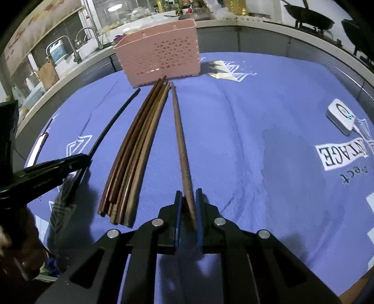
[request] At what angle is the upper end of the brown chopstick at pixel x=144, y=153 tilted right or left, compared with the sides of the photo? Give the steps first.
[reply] Ends: upper x=169, y=82; lower x=127, y=226
Result: Right by 16°
